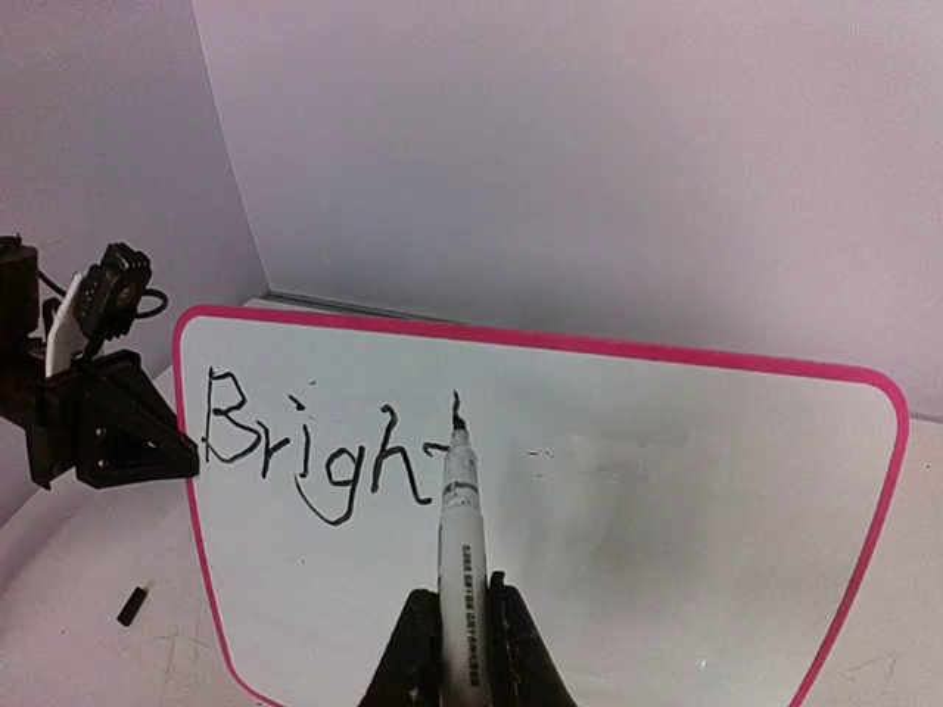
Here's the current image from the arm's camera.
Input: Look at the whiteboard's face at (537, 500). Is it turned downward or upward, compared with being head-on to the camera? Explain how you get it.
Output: Normal (right, down, forward): [-0.30, 0.16, -0.94]
Result: Downward.
